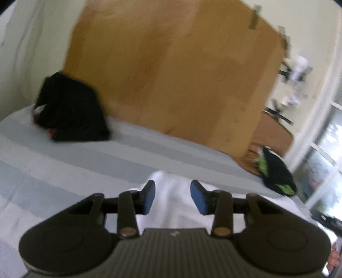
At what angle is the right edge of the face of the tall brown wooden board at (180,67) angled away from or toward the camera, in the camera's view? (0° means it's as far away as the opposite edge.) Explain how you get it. Normal (right, down, forward): x=0.14, y=0.46, z=-0.88
Result: 11° away
